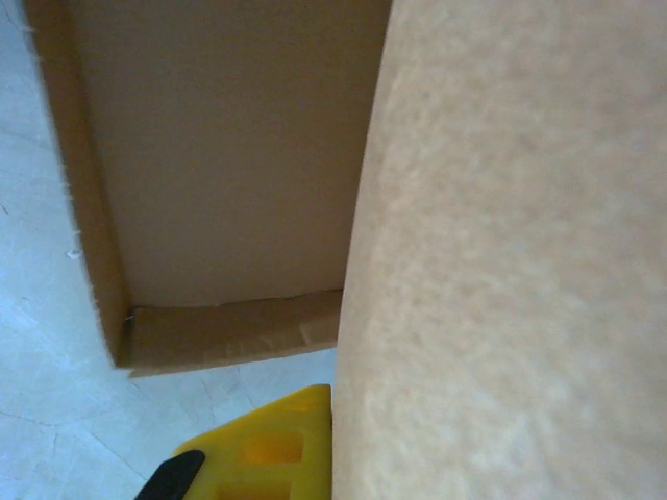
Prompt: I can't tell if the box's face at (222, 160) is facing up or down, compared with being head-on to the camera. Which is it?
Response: down

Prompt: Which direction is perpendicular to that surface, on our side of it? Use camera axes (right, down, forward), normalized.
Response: [0.24, 0.54, -0.81]

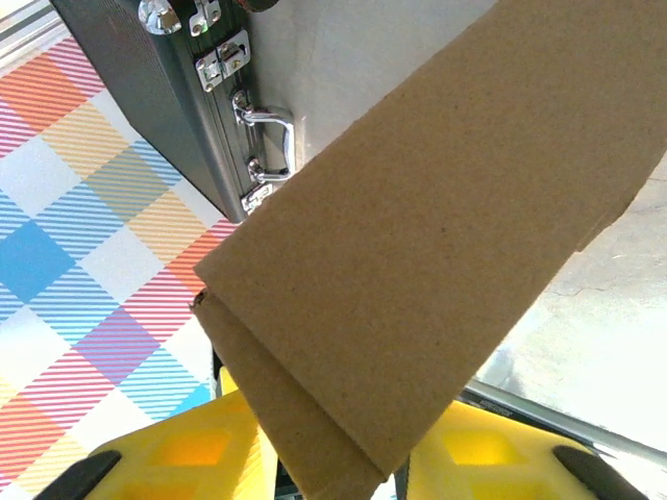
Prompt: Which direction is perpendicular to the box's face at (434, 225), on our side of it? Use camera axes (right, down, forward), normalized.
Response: [0.06, -0.27, -0.96]

